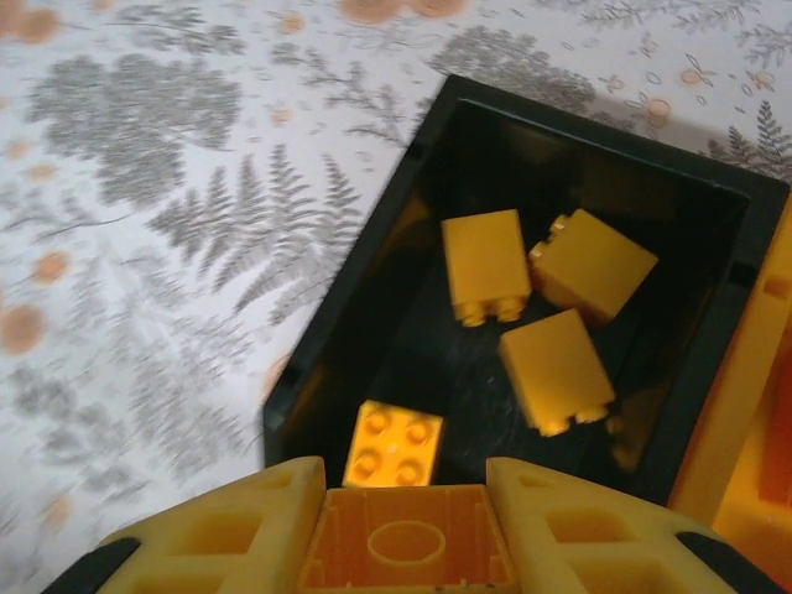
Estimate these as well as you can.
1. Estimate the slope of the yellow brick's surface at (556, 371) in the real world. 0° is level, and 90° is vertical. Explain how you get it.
Normal (right, down, forward): [-0.19, -0.22, -0.96]
Up: [-0.17, -0.26, -0.95]
Result: 2 degrees.
